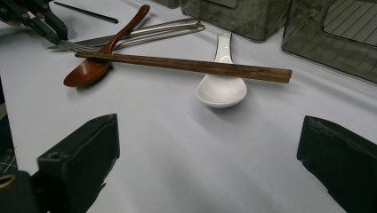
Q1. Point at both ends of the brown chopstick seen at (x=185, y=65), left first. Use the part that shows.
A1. (x=75, y=53) and (x=290, y=77)

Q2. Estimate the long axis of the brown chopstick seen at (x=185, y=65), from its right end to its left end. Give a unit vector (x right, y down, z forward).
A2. [-0.90, -0.18, 0.39]

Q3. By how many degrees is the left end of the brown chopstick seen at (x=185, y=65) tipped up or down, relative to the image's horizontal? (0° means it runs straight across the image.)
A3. Up by 6°.

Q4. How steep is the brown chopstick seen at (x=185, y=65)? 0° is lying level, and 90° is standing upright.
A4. 1°.

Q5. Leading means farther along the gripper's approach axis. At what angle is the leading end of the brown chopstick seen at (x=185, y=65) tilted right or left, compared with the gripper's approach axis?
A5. Left by 65°.

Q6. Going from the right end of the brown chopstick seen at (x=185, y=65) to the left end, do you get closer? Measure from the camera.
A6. No.

